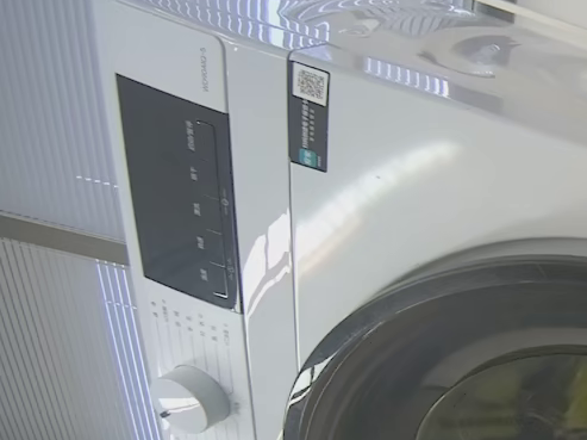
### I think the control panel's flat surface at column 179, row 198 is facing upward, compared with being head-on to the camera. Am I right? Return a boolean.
False

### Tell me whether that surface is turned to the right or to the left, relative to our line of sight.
Left

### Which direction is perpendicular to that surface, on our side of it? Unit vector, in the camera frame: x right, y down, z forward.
x=-0.57, y=0.34, z=-0.75

